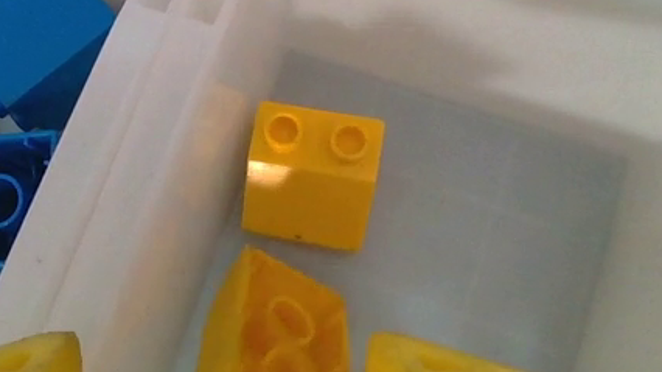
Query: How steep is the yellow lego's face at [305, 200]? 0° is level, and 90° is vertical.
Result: 65°.
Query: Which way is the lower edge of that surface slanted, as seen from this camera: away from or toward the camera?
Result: Away from the camera.
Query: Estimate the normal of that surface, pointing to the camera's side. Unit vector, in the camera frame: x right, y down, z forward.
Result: [-0.13, 0.80, -0.59]
